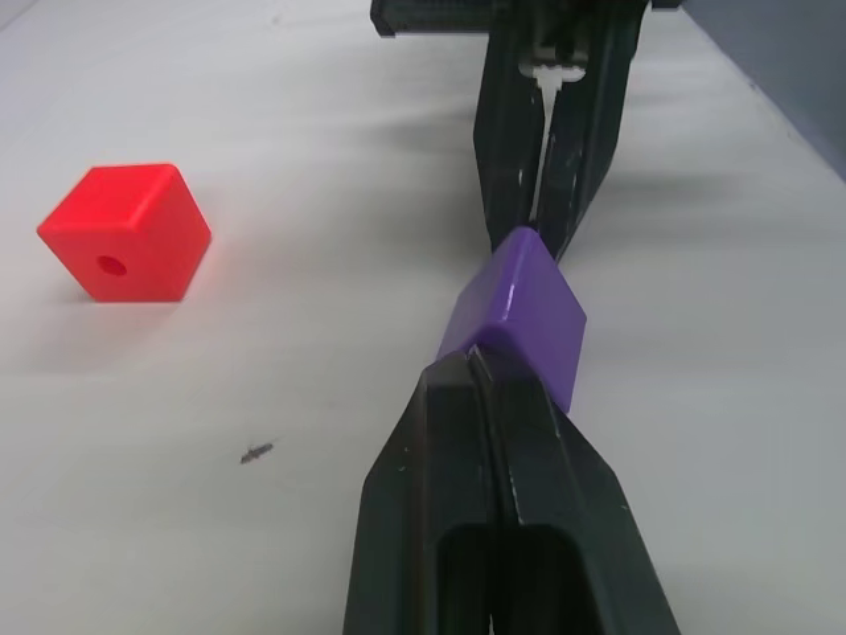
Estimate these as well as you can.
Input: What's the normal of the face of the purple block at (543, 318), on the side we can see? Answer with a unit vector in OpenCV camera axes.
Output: [0.75, -0.18, -0.64]
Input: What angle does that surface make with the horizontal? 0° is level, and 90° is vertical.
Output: 59°
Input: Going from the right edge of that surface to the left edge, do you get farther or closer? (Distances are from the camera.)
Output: closer
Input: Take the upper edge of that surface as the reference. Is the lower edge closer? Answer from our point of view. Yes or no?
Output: yes
